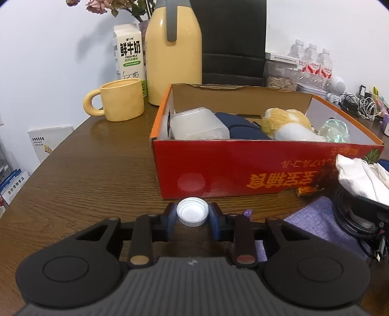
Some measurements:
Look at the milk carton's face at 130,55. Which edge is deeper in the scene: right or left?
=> right
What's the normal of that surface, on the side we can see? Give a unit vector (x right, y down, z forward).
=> [0.51, 0.47, -0.72]
